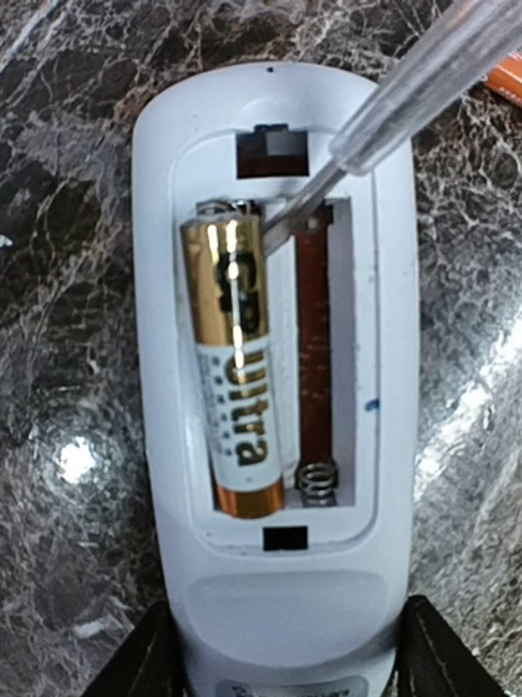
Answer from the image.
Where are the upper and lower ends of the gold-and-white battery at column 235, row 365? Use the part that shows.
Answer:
column 221, row 211 and column 251, row 518
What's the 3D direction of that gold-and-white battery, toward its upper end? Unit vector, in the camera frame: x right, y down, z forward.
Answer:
(-0.08, -0.96, -0.26)
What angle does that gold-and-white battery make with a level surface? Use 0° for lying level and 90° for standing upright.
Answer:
9 degrees
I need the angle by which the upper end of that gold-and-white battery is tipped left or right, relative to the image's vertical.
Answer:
Left by 6 degrees
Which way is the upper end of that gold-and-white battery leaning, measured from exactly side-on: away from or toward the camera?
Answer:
Toward the camera
